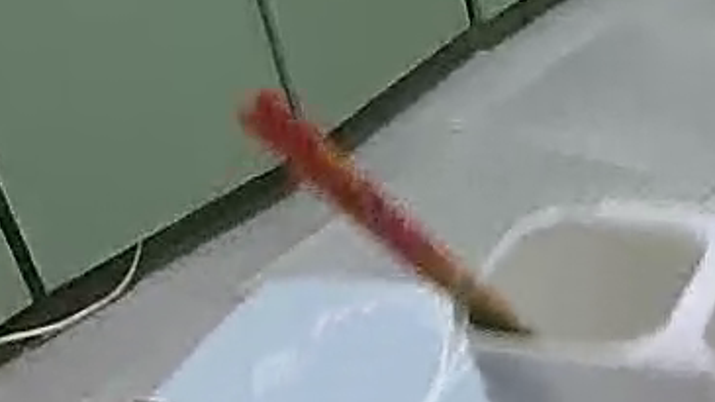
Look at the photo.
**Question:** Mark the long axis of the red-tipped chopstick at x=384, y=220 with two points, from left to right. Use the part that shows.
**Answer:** x=249, y=100 and x=522, y=337

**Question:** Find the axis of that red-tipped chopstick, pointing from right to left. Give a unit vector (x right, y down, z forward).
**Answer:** [-0.69, -0.60, -0.40]

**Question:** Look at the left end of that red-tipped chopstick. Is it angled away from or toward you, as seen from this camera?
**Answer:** Toward me.

